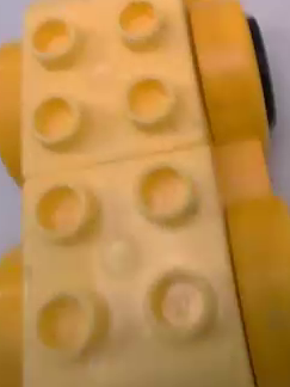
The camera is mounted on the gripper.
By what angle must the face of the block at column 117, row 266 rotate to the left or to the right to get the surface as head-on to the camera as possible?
turn it right by 13 degrees

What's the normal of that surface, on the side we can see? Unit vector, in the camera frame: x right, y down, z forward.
[-0.17, -0.24, -0.96]

